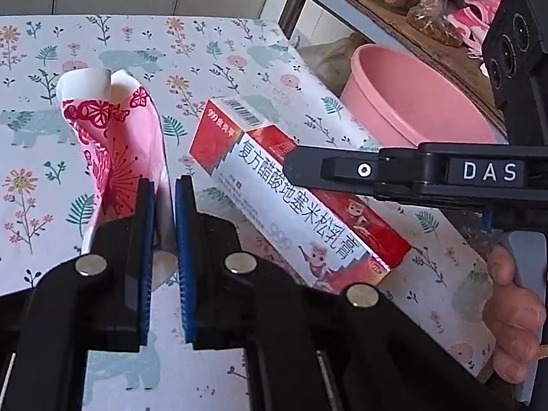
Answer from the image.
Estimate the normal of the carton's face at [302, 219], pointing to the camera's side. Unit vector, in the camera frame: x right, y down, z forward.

x=-0.55, y=0.25, z=-0.80

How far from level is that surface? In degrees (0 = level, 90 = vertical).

80 degrees

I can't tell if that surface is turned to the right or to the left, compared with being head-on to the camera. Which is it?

to the left

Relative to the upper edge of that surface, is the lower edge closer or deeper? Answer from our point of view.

deeper

